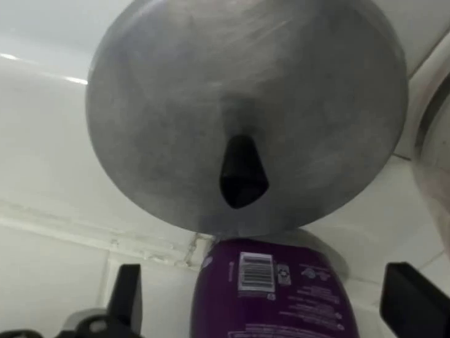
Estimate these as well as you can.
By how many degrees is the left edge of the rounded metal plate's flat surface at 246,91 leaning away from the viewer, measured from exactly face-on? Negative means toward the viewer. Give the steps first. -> Normal (right, down, forward): [-0.01, 0.66, -0.75]
Result: -2
